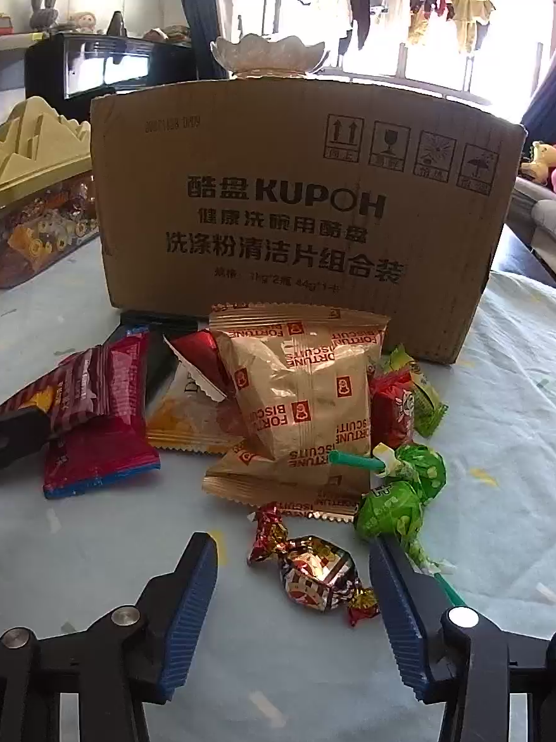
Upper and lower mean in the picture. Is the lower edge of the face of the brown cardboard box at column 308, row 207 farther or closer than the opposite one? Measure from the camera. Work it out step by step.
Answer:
Normal (right, down, forward): [-0.24, 0.60, -0.76]
Result: farther
